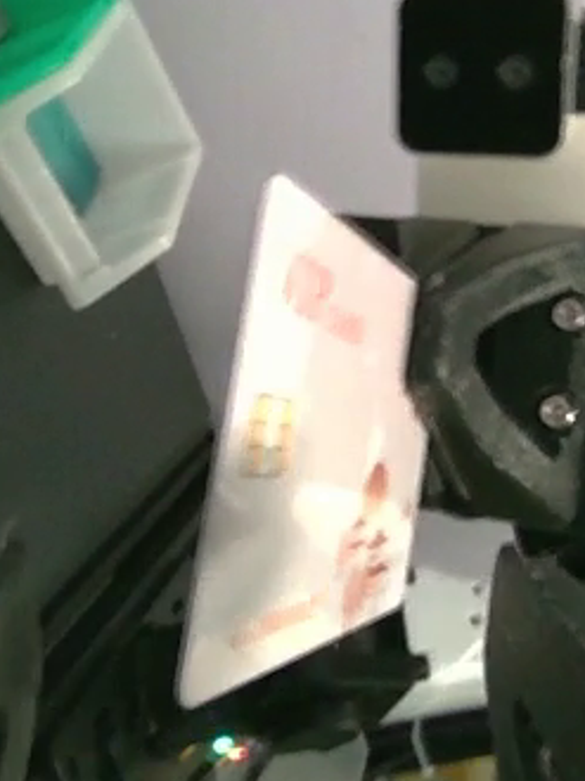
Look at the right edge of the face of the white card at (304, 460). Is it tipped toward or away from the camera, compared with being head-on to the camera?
Away from the camera
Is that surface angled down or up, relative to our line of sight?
Down
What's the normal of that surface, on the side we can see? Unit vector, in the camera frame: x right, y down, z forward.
(0.90, 0.12, -0.41)
